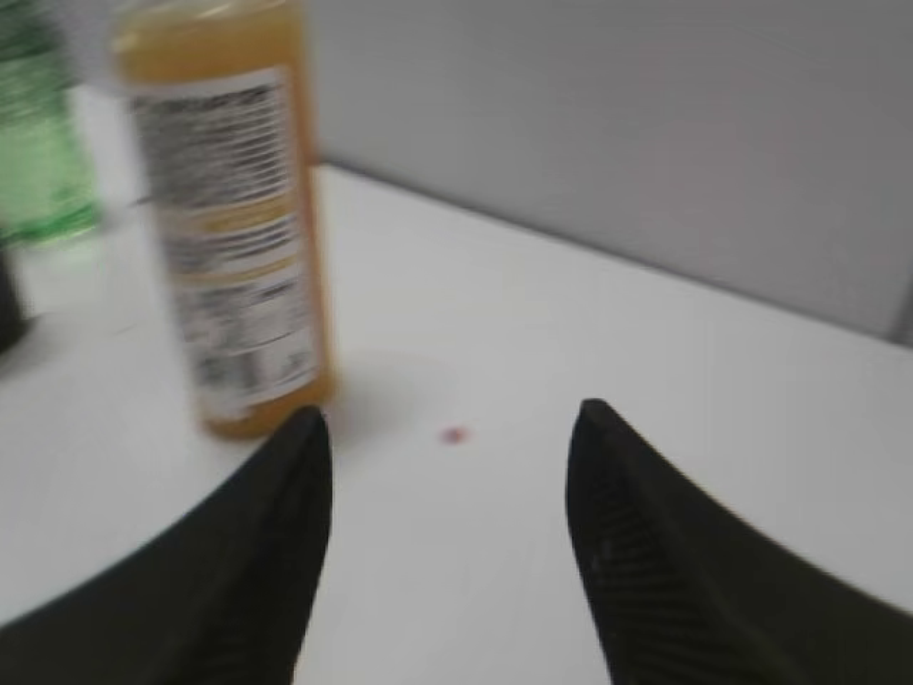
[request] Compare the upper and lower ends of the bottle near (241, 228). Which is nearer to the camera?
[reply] The upper end
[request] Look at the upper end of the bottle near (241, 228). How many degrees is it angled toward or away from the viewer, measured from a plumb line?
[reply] 1° away from the viewer
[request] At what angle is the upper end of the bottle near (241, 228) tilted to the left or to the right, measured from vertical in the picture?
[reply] 8° to the left
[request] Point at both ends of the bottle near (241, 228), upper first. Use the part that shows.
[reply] (207, 0) and (270, 434)
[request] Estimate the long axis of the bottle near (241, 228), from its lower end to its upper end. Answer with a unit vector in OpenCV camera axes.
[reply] [0.02, -0.85, -0.53]
